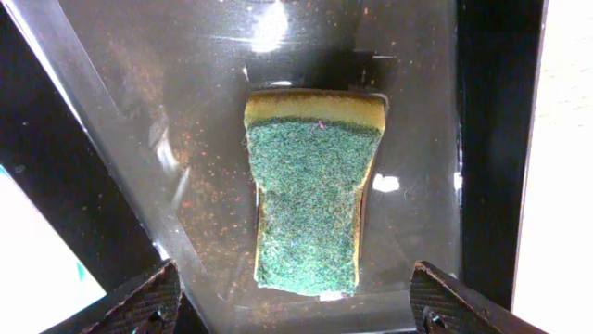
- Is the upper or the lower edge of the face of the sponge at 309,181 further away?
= lower
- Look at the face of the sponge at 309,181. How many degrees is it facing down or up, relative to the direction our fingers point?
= 5 degrees down
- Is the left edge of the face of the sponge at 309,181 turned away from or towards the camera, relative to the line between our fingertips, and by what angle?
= 4 degrees away
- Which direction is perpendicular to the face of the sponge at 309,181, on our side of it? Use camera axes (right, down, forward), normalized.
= (-0.06, 0.49, -0.87)
